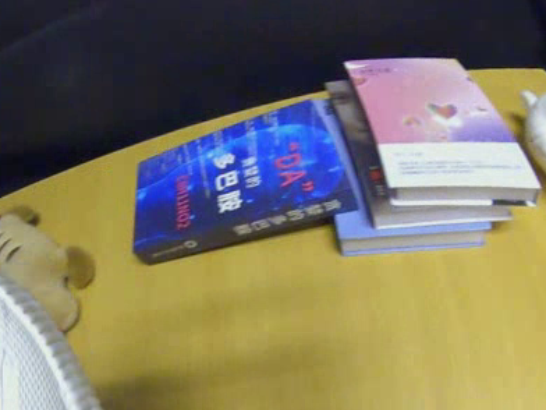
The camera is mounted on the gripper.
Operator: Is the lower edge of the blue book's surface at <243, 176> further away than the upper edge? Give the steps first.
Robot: Normal (right, down, forward): (-0.37, -0.59, -0.72)
Result: No
